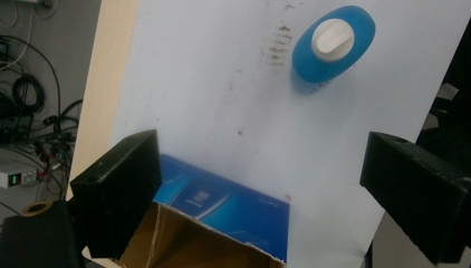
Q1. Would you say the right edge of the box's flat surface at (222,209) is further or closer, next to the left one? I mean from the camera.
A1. further

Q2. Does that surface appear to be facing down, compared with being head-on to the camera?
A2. no

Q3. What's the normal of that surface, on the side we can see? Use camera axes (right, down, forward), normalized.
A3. x=0.32, y=-0.93, z=-0.17

